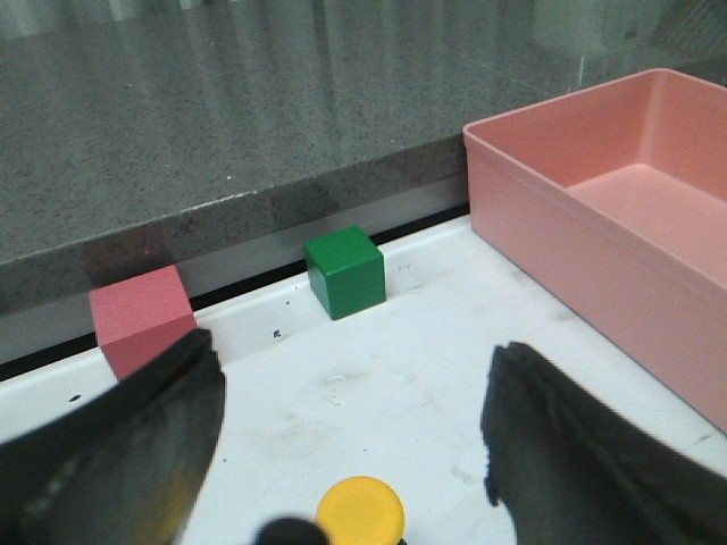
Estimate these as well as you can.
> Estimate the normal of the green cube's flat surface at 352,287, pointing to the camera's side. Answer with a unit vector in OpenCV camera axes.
x=0.40, y=0.57, z=-0.72
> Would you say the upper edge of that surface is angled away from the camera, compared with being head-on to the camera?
nope
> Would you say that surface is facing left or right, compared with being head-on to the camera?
right
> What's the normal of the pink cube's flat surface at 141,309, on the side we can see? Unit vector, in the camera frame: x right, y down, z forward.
x=-0.08, y=-0.77, z=-0.63
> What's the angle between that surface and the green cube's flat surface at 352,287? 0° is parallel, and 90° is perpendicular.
89 degrees
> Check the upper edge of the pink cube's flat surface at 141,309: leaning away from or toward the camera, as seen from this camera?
away from the camera
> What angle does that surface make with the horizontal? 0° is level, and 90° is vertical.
0 degrees
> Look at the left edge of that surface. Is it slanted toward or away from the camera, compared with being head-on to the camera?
away from the camera
